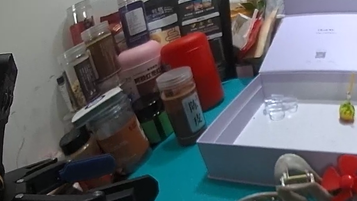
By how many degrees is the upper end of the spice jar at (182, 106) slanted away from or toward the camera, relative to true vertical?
away from the camera by 3°
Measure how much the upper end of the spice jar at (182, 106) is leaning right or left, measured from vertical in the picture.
left by 19°
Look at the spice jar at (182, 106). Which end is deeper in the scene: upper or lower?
the lower end
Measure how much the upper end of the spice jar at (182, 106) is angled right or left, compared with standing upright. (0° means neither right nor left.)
0°
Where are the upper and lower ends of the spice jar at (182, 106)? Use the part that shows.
(170, 70) and (195, 142)
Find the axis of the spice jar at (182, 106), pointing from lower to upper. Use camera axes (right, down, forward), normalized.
[-0.34, -0.90, -0.29]
